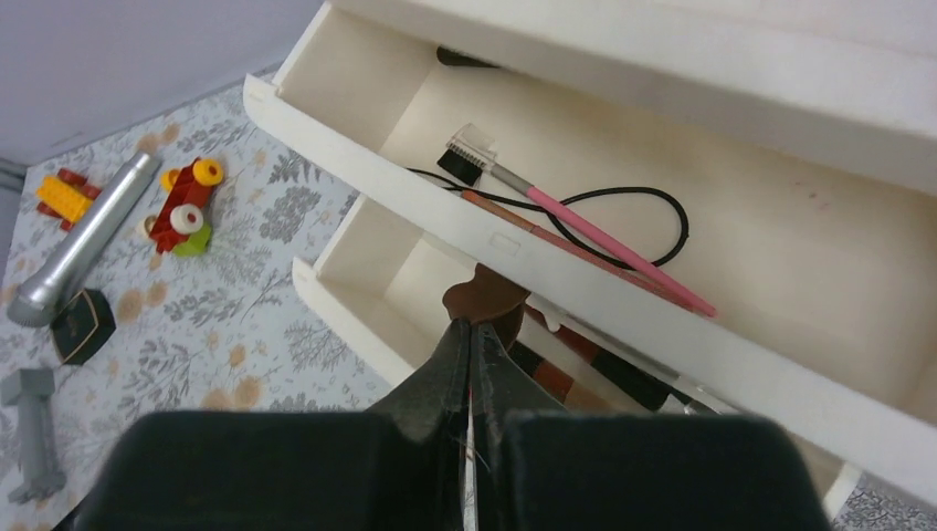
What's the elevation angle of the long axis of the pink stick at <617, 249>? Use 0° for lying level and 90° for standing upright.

5 degrees.

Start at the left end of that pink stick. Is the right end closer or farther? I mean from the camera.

Closer.

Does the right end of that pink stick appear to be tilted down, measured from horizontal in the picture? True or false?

True.

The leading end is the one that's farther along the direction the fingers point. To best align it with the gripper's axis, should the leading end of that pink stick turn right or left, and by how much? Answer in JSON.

{"turn": "right", "degrees": 48}

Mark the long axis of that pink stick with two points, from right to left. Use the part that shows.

<715, 314> and <528, 189>

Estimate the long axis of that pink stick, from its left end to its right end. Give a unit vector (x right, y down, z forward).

x=0.74, y=0.57, z=-0.37

